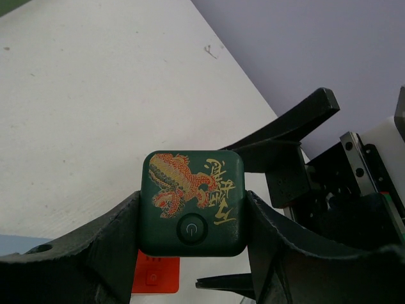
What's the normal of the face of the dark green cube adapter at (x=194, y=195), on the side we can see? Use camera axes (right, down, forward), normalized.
x=-0.01, y=-0.31, z=-0.95
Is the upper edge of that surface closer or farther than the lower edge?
farther
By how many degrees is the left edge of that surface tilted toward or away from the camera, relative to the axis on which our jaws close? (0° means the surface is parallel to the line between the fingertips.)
0 degrees
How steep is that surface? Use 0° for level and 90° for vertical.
37 degrees
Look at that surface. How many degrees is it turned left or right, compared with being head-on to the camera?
2 degrees left
